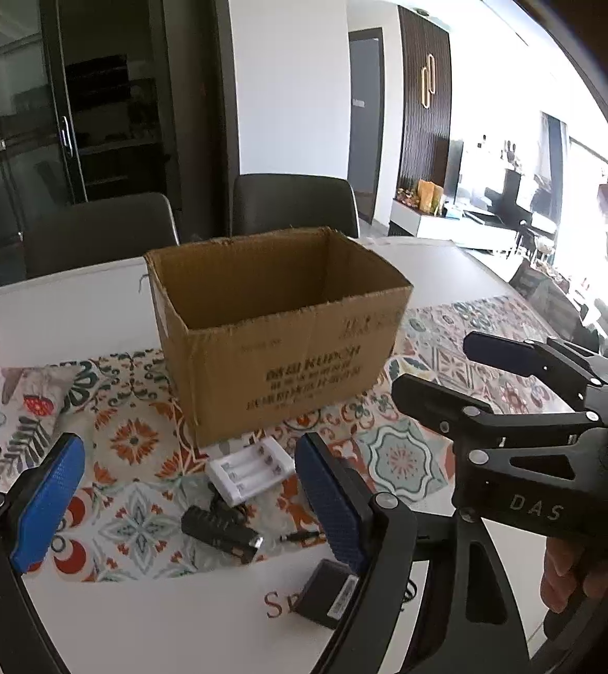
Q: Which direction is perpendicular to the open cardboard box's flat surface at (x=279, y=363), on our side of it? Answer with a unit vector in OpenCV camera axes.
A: x=0.49, y=0.62, z=-0.62
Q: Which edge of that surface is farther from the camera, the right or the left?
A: Right
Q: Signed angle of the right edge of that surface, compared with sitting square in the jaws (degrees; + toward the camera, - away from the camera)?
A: -14
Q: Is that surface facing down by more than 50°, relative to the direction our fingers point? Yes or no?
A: No
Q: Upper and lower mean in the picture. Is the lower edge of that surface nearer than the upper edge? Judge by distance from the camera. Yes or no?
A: No
